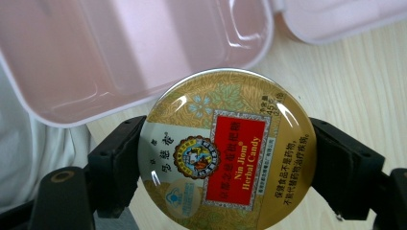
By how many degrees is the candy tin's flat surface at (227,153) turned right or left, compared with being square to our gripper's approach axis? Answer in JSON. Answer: {"direction": "left", "degrees": 4}
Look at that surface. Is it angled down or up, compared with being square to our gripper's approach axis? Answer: Up
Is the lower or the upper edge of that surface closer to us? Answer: The upper edge
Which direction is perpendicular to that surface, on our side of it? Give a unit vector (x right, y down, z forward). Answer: x=-0.06, y=0.16, z=-0.99
